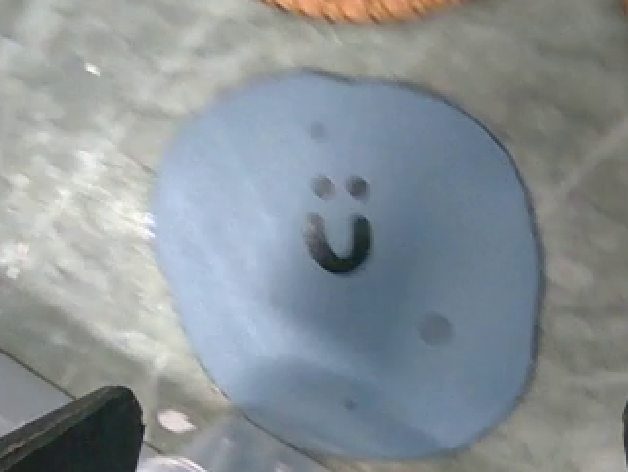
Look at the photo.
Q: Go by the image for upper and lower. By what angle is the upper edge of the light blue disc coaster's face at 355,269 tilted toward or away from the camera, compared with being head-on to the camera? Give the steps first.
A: Normal (right, down, forward): (-0.30, 0.23, -0.93)
Result: Toward by 16 degrees
